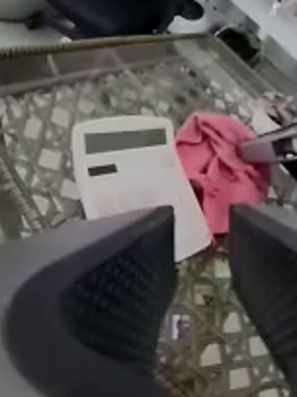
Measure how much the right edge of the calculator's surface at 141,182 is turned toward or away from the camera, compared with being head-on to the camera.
Away by 30°.
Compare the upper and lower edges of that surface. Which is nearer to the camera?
Lower.
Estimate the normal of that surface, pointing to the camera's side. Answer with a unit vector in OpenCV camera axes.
[0.48, -0.28, -0.83]
